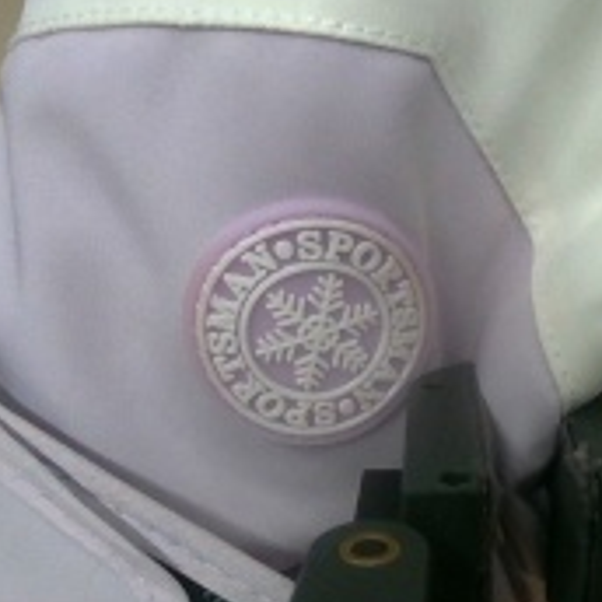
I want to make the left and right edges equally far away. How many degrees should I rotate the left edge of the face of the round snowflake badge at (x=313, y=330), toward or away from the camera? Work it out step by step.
Normal (right, down, forward): (0.01, 0.34, -0.94)
Result: turn it away from the camera by 2 deg
